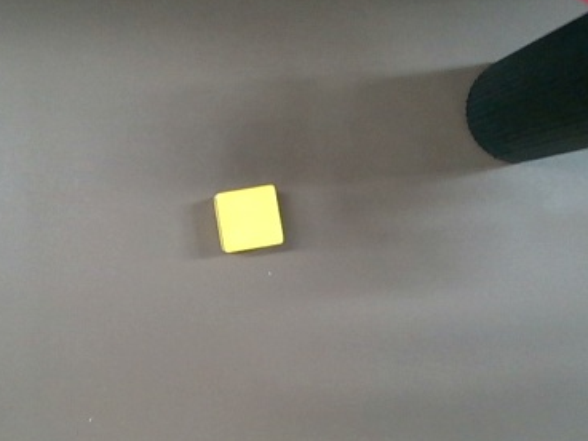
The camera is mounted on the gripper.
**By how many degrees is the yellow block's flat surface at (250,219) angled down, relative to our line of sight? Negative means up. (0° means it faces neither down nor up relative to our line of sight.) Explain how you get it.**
Normal (right, down, forward): (0.20, -0.04, -0.98)
Result: -2

